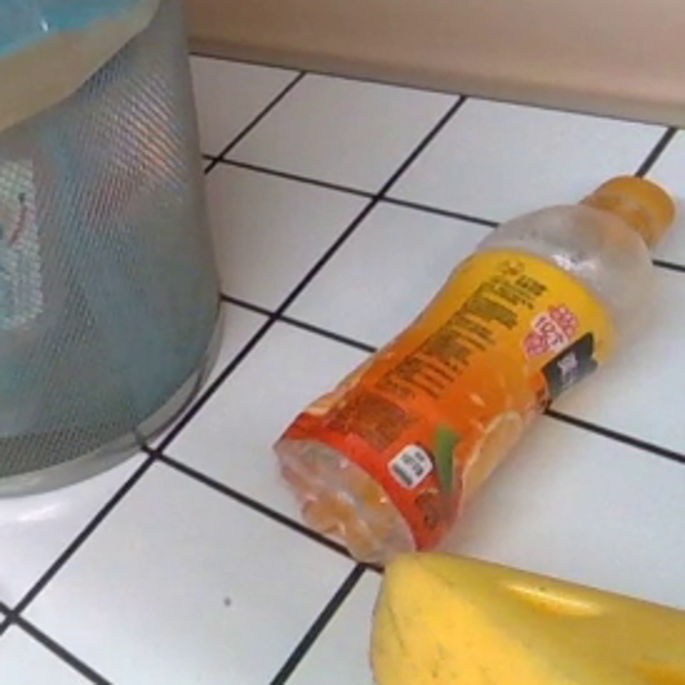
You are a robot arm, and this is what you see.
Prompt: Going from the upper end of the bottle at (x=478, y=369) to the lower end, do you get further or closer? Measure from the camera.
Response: closer

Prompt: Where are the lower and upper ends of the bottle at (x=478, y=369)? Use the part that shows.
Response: (x=327, y=539) and (x=646, y=180)

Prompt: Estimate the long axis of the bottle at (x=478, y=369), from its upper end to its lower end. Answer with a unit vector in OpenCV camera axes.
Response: [-0.56, 0.63, -0.54]

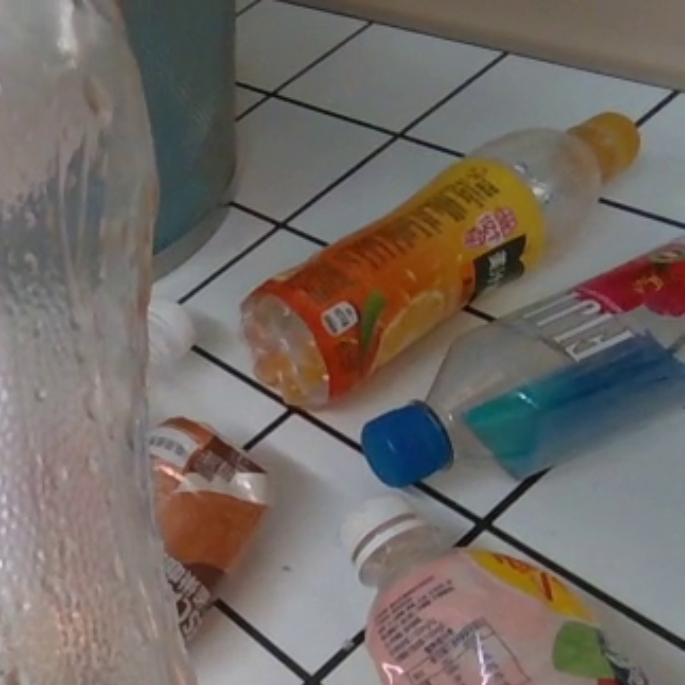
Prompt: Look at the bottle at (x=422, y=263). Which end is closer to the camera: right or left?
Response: left

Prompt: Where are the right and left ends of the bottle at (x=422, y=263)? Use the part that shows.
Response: (x=633, y=122) and (x=256, y=374)

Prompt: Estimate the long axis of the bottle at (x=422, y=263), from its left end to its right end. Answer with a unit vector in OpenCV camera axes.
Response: [0.71, -0.49, 0.51]

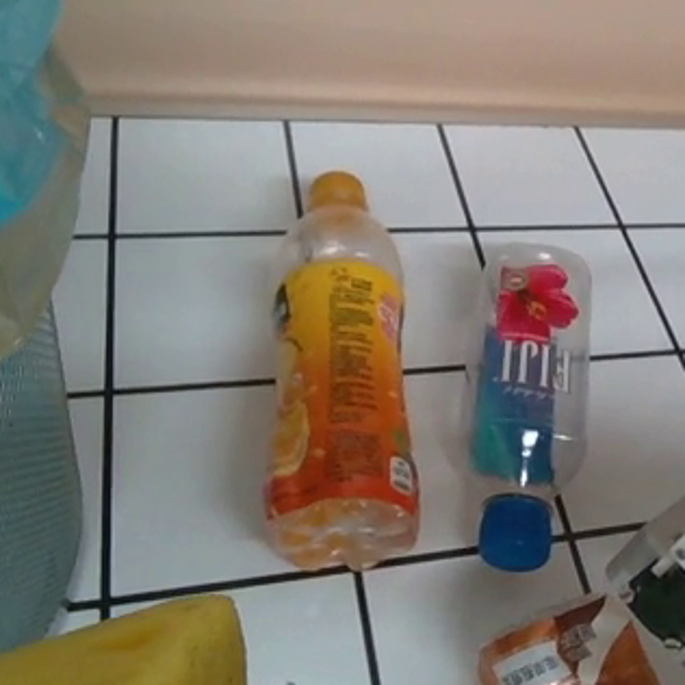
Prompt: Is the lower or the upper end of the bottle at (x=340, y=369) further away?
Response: upper

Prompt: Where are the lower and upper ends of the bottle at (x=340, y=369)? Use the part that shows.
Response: (x=346, y=570) and (x=336, y=172)

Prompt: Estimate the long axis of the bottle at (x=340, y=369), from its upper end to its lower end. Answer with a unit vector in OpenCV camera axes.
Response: [0.02, 0.80, -0.60]

